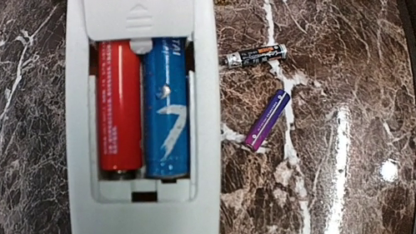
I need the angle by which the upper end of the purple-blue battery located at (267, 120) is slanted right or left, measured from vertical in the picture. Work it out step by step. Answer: Ends: upper (285, 92); lower (249, 147)
Result: right by 33°
